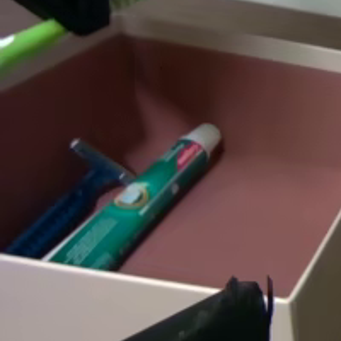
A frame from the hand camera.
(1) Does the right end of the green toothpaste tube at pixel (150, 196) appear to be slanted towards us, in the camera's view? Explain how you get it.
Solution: Ends: right (218, 129); left (71, 273)
Axis, left to right (right, down, forward): [0.53, -0.61, 0.59]
Result: no
